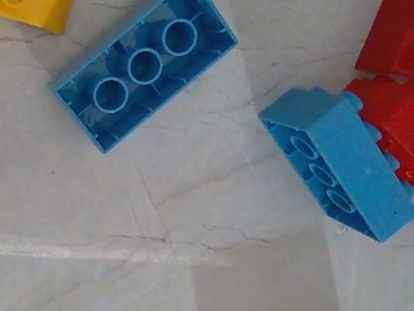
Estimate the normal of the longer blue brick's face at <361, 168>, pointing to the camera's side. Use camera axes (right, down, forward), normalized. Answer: x=0.44, y=0.24, z=-0.86
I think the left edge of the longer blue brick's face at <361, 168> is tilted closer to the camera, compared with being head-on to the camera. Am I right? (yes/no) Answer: Yes.
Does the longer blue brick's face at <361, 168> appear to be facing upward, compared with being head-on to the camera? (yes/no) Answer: No.
